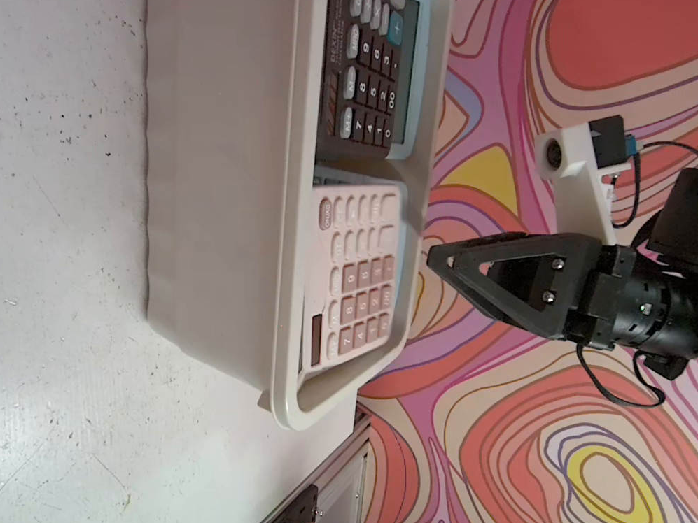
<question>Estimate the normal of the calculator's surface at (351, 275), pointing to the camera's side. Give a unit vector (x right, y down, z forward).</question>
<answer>[0.87, 0.12, -0.47]</answer>
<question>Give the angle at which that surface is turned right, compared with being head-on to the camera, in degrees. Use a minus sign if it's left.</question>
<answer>62</answer>
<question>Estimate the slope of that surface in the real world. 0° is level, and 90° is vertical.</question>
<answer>4 degrees</answer>
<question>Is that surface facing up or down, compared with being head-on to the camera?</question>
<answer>down</answer>
